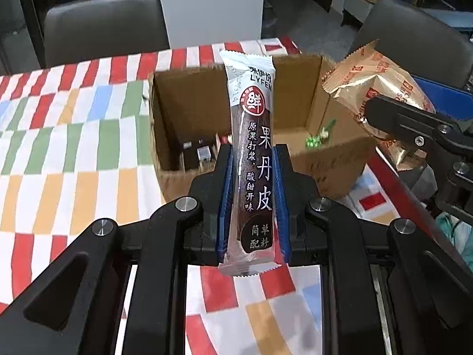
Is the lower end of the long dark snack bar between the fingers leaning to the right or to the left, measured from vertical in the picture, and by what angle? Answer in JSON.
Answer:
{"direction": "right", "degrees": 1}
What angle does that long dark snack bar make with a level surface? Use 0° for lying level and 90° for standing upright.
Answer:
29°
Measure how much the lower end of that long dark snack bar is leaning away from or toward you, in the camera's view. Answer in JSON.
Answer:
{"direction": "toward", "degrees": 7}
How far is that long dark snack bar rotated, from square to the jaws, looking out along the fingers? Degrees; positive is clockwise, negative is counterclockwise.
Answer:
-1
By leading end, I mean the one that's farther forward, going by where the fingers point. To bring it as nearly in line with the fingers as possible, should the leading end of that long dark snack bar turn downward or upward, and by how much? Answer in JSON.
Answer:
{"turn": "down", "degrees": 52}
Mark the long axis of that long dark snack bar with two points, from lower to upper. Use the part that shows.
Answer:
(253, 275) and (250, 50)
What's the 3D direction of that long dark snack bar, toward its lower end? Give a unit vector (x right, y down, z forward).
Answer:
x=0.00, y=1.00, z=-0.05
